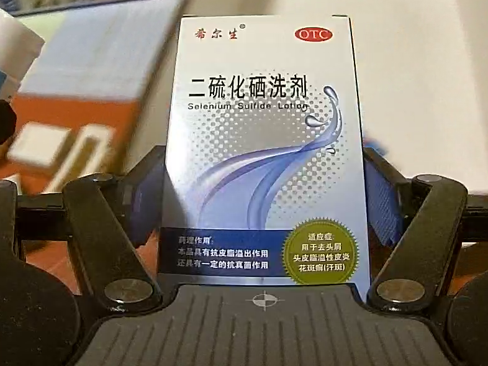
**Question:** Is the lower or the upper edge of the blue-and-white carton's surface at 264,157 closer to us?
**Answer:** Lower.

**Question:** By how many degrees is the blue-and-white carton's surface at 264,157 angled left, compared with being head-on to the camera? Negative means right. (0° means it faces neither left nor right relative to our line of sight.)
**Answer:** 1

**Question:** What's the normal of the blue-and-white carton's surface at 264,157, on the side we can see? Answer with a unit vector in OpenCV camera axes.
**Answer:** (-0.07, -0.23, -0.97)

